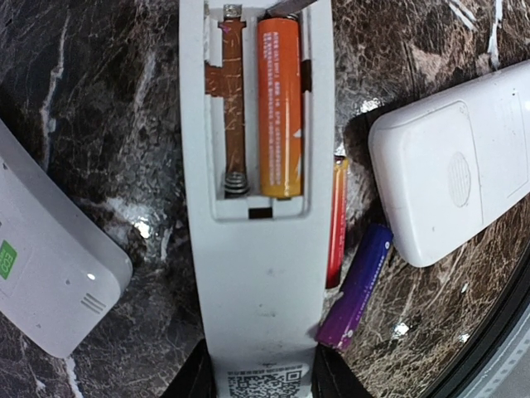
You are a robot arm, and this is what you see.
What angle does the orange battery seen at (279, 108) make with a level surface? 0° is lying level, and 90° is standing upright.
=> 1 degree
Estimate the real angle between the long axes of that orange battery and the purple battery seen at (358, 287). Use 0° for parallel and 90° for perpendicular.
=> 50 degrees
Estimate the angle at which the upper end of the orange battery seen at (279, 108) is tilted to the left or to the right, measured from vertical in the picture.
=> 1 degree left
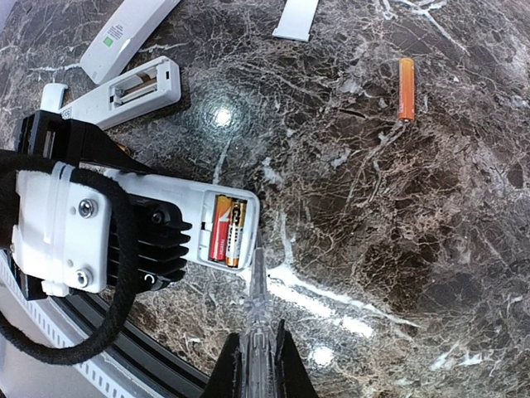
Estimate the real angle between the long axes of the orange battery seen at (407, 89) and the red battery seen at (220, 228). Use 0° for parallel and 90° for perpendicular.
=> 3 degrees
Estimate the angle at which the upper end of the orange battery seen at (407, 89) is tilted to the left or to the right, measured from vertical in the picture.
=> 1 degree right
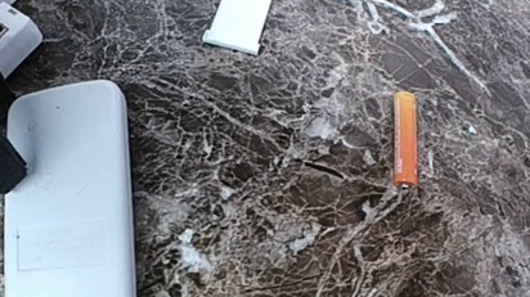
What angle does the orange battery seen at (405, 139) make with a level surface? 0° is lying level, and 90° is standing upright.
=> 0 degrees
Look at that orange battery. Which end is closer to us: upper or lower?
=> lower
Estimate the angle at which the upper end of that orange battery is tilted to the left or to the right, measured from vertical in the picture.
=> 0 degrees
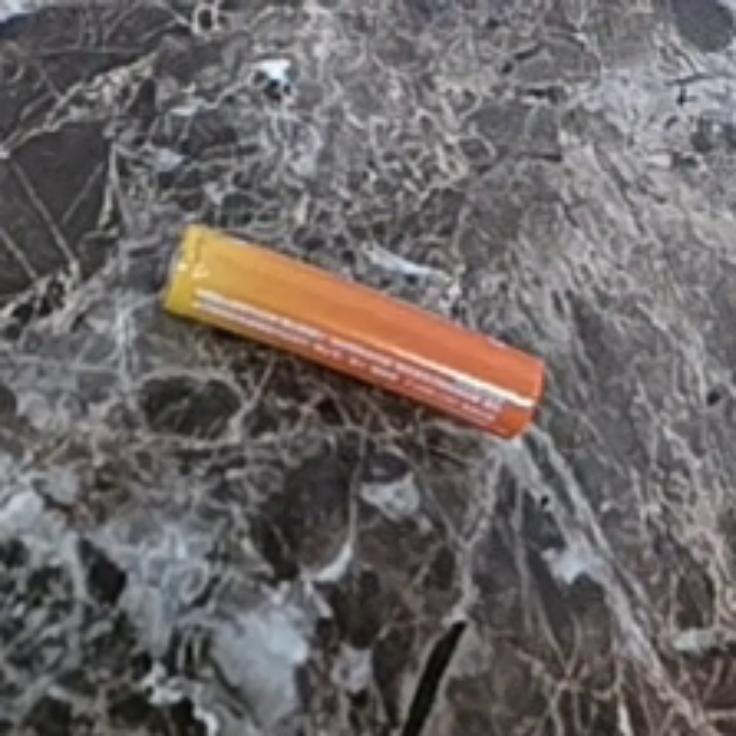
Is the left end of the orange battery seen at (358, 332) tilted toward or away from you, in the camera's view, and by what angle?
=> 10 degrees toward
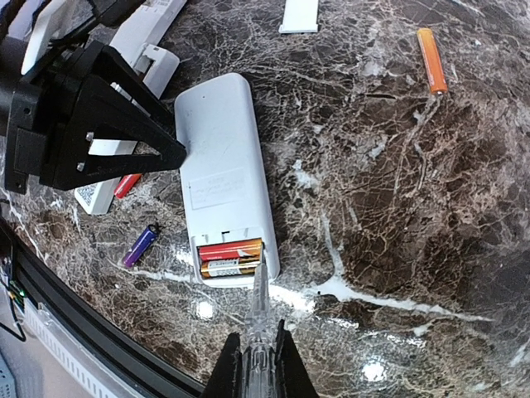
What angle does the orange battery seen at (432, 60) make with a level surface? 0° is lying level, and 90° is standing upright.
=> 0 degrees
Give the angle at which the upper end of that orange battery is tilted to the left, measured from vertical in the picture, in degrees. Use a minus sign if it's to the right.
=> 15
